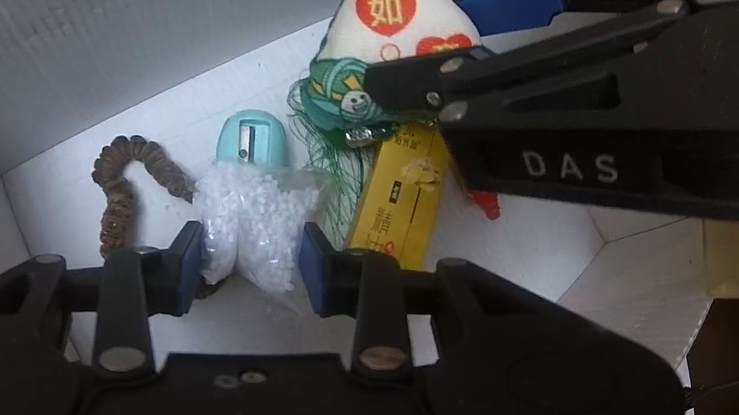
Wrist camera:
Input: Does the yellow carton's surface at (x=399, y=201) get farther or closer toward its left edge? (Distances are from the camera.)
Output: Closer.
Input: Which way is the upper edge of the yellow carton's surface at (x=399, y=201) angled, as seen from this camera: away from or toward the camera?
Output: Away.
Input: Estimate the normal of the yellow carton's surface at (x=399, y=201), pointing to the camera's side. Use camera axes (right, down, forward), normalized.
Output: [0.28, -0.17, -0.95]
